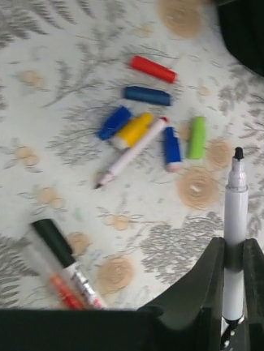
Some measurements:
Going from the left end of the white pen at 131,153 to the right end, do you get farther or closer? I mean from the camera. farther
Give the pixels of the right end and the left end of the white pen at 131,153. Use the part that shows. 166,119 and 95,189
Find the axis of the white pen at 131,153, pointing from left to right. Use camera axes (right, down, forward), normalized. [0.67, -0.71, 0.22]
